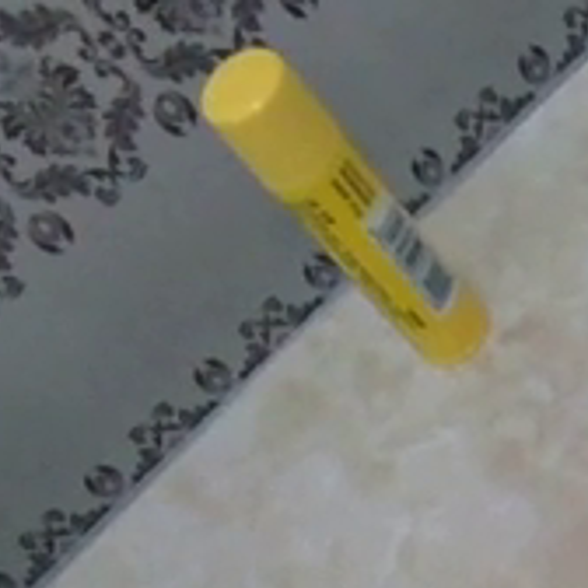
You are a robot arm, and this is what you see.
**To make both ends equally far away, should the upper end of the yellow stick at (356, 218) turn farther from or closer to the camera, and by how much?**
Turn it 34° farther from the camera

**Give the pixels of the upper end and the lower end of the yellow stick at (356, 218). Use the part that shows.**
(222, 61) and (473, 356)

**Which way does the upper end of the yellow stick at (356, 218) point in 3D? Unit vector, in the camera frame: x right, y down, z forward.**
[-0.58, -0.60, -0.56]

